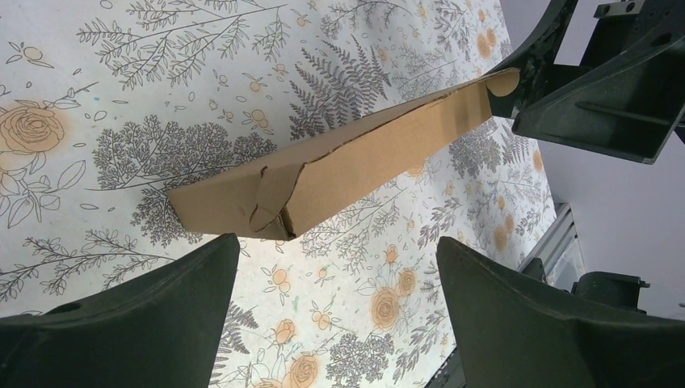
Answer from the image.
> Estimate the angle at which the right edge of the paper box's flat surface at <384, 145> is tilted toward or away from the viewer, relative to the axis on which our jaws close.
away by 45°
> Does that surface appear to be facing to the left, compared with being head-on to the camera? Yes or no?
no
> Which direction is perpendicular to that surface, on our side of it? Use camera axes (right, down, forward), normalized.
x=0.71, y=0.07, z=-0.71
